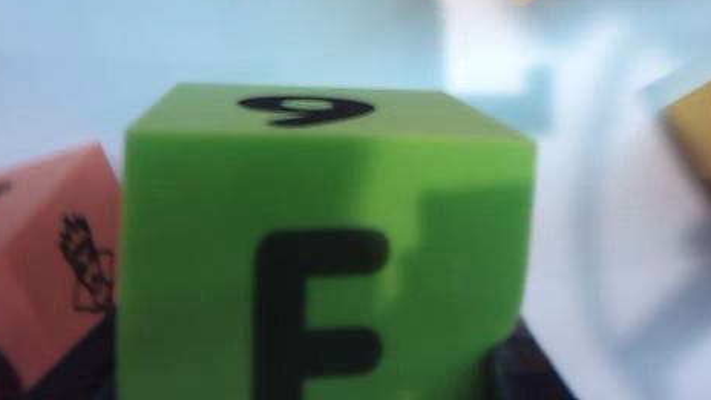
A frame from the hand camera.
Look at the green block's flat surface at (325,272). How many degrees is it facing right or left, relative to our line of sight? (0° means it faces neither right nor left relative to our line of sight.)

4° right

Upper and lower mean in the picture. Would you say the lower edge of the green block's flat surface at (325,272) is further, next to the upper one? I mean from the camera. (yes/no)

yes

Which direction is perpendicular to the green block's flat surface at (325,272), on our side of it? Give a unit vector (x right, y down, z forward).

(0.11, 0.13, -0.99)

